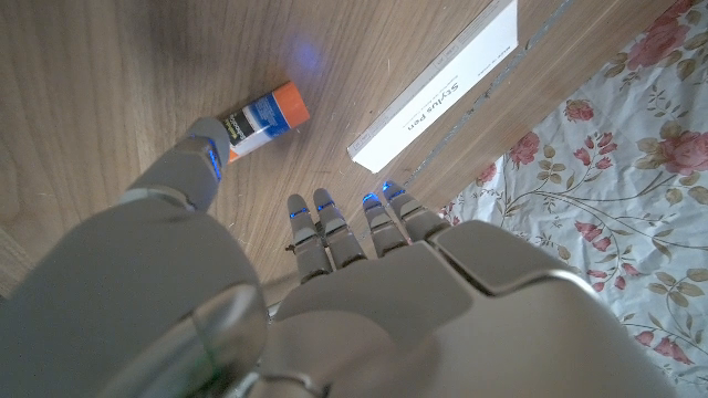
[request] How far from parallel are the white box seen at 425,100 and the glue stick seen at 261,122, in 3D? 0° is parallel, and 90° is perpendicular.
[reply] 25 deg
